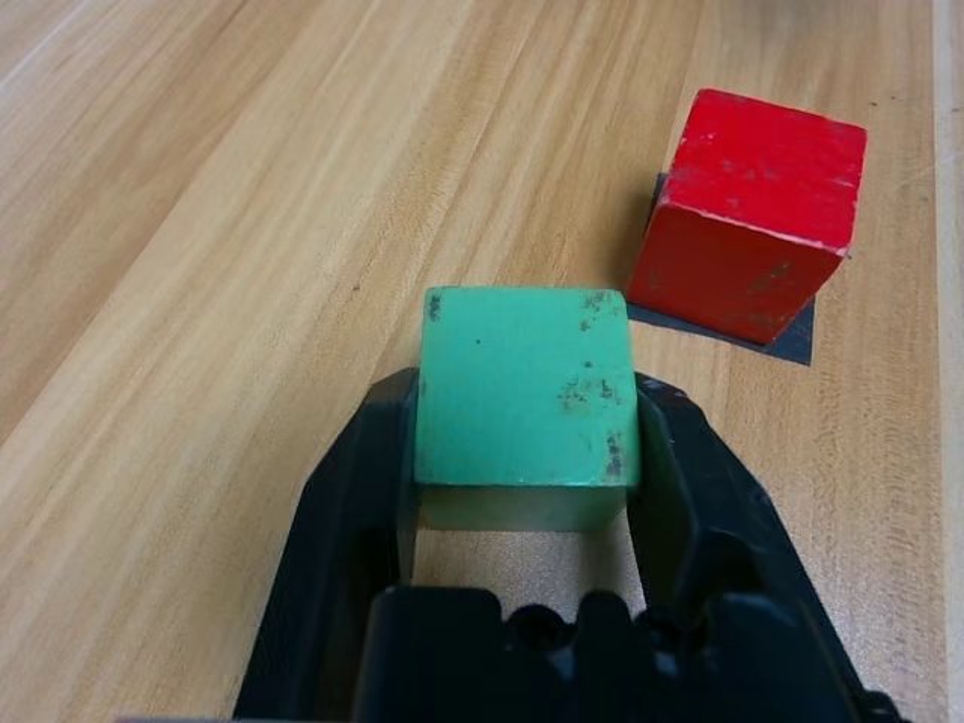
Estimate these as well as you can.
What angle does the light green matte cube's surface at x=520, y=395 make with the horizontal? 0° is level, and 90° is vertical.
4°
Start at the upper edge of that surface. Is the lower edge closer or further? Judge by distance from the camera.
closer
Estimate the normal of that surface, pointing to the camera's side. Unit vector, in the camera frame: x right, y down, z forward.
[0.00, -0.41, -0.91]
